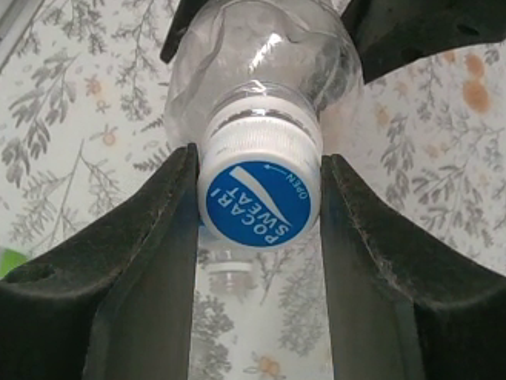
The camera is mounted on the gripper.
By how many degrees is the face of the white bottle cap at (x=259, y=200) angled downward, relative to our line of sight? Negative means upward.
36
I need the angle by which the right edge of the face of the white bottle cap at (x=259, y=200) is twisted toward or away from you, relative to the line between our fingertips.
0°.
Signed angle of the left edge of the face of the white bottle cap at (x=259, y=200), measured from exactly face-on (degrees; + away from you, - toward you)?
1
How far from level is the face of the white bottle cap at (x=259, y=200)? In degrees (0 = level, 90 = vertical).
57°.
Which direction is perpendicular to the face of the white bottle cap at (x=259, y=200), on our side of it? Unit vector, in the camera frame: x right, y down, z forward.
(-0.02, 0.57, -0.82)
